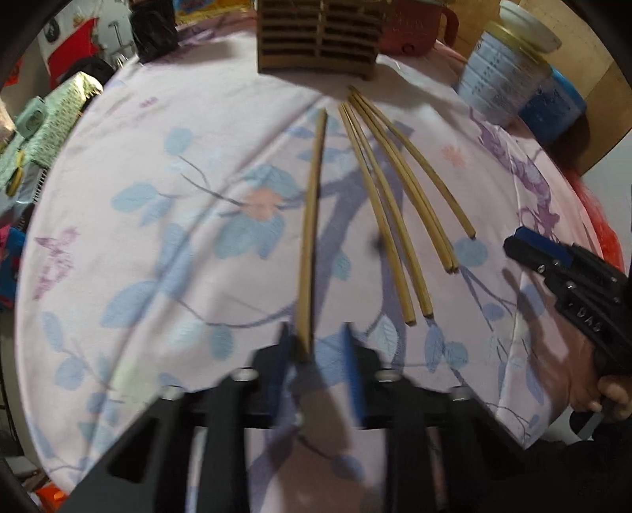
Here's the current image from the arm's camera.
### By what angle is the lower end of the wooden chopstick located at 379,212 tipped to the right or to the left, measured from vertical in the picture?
right by 18 deg

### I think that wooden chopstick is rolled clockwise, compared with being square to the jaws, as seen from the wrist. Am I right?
no

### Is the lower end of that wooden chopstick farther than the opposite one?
no

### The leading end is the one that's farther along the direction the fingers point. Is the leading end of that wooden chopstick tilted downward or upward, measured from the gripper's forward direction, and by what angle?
up by 57 deg

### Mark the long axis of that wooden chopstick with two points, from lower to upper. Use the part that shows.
409,325 and 338,104

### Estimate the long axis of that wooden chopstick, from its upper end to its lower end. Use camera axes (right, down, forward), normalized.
[0.17, 0.92, -0.35]

